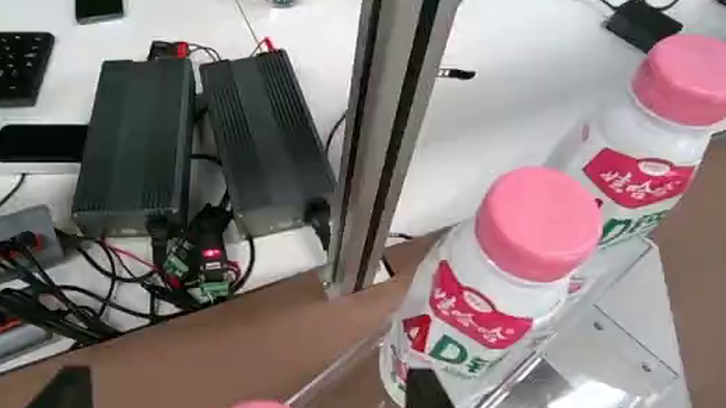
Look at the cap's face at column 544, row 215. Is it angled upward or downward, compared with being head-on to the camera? Up
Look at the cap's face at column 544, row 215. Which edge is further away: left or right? Right
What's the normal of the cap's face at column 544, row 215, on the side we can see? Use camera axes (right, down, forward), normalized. x=0.12, y=-0.49, z=-0.86
